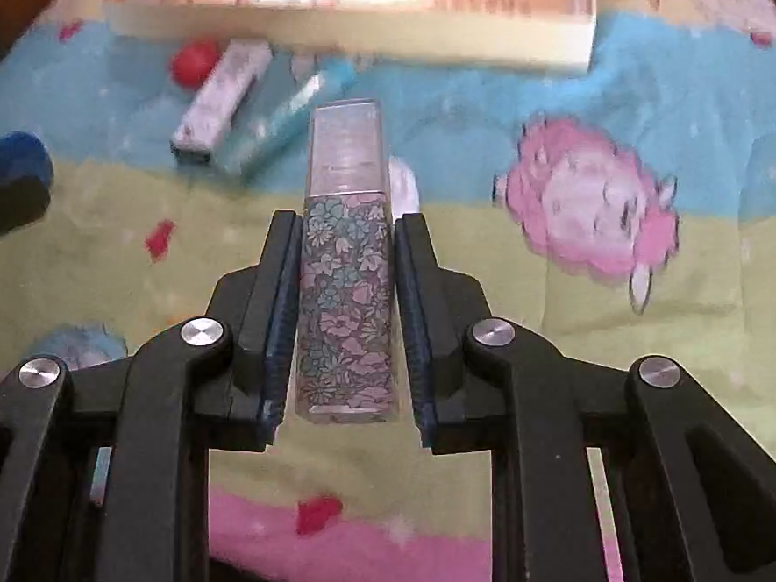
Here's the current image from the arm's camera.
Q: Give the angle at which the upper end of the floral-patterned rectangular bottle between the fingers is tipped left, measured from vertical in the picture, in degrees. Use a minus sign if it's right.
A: -1
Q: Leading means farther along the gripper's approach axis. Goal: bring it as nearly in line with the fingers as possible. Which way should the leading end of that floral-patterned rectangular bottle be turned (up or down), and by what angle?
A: Turn it 38 deg down
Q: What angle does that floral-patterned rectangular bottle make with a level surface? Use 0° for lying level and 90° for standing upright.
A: 9 deg
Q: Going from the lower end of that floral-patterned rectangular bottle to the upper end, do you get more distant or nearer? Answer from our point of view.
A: More distant
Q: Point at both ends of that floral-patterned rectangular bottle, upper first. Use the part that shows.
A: column 350, row 100 and column 344, row 422
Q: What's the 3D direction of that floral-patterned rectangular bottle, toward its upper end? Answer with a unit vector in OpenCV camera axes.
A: (-0.02, -0.96, 0.27)
